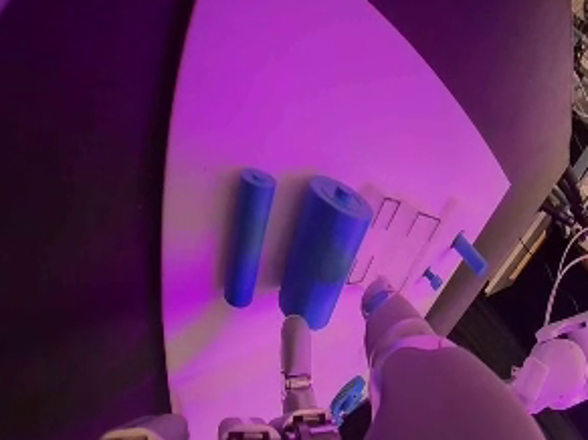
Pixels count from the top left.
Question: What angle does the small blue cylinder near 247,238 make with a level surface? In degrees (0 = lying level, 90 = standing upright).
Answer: 1 degree.

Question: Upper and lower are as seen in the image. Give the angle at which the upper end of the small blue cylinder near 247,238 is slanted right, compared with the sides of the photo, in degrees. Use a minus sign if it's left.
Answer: 10

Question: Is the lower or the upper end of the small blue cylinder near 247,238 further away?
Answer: The lower end.

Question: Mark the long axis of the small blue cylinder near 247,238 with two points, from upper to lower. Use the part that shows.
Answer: 260,170 and 237,306

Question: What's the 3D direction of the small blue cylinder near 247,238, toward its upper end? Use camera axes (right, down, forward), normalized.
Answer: [0.28, -0.85, -0.44]

